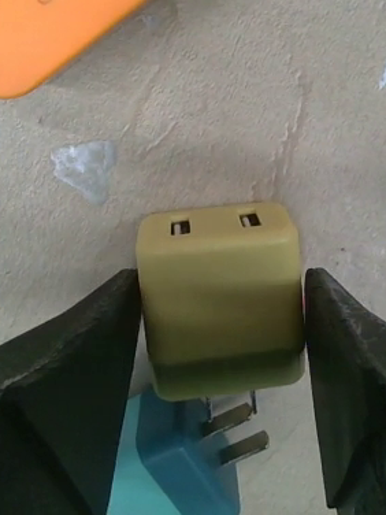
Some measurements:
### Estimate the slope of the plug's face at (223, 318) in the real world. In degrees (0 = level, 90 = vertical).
7°

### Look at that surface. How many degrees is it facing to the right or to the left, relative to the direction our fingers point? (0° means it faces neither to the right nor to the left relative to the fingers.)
5° to the right

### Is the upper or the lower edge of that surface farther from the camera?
the lower edge

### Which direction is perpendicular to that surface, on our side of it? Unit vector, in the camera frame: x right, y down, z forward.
x=-0.02, y=0.35, z=-0.94

